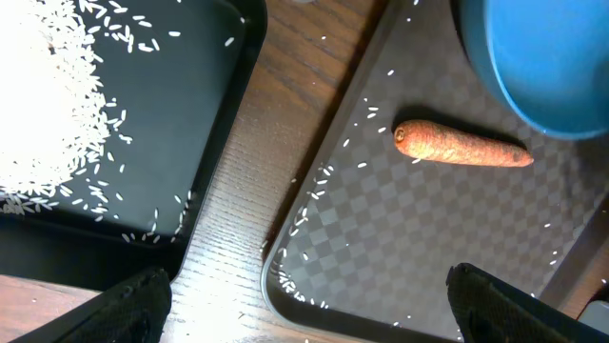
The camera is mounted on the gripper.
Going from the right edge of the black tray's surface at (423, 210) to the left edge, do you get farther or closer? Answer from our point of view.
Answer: Closer
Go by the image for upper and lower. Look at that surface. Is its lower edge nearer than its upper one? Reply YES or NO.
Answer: NO
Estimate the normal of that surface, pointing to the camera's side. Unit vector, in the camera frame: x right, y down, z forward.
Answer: [0.21, 0.27, -0.94]
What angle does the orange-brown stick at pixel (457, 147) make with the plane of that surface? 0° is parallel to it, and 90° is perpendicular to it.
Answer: 5°
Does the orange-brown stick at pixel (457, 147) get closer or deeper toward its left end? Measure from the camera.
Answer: Closer
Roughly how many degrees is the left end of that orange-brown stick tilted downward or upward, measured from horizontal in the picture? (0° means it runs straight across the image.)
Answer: Up by 11°
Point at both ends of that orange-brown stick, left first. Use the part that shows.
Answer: (394, 135) and (532, 162)
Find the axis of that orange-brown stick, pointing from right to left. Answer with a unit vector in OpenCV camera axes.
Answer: [-0.94, -0.12, -0.33]
